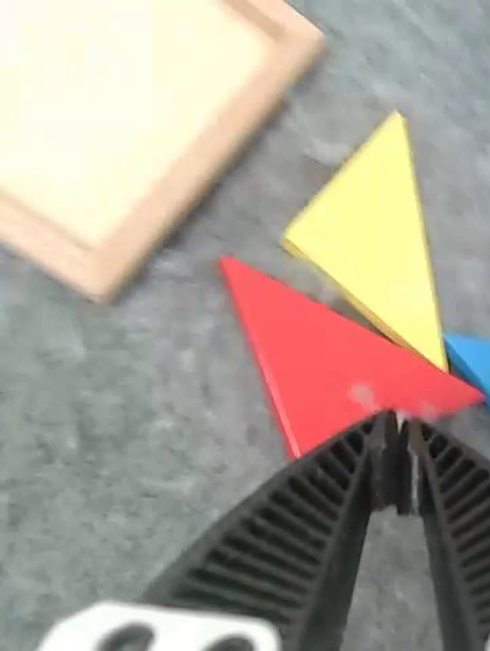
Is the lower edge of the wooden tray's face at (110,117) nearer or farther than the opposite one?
nearer
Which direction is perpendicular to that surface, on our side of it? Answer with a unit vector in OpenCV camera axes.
(0.12, -0.27, -0.96)
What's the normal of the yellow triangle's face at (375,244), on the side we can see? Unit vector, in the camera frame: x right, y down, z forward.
(0.12, -0.27, -0.96)
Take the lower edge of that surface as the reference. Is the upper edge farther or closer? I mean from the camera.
farther
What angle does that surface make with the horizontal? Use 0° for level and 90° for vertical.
1°
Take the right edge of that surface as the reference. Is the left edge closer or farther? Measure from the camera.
closer
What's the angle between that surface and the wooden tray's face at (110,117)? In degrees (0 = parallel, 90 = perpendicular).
0°
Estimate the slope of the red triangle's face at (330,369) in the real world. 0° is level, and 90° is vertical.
0°
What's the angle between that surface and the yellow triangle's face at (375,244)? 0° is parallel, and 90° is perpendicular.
1°
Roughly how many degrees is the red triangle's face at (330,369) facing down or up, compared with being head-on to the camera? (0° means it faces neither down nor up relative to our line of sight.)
12° up
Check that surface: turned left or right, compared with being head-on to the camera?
right
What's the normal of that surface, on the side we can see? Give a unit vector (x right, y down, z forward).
(0.13, -0.26, -0.96)
